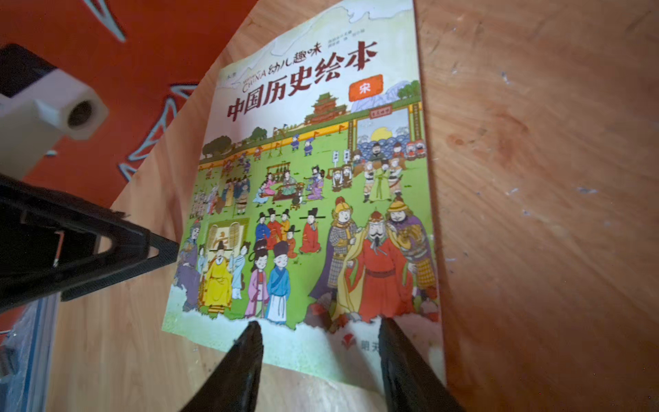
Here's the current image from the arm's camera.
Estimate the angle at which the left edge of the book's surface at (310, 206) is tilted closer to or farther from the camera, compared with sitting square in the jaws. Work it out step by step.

Normal (right, down, forward): x=-0.46, y=-0.28, z=-0.84
Line between the fingertips: x=1.00, y=0.00, z=0.04
Result: farther from the camera by 30 degrees

